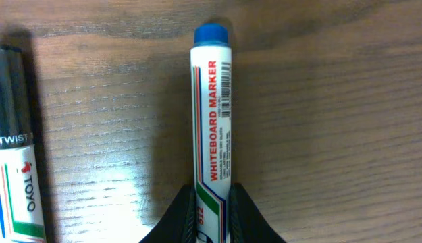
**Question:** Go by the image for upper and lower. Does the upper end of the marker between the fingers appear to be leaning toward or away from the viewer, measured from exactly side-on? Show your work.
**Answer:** Ends: upper (210, 23); lower (212, 242)
Axis, lower to upper (right, down, forward): (-0.01, -0.99, -0.11)
Result: toward the viewer

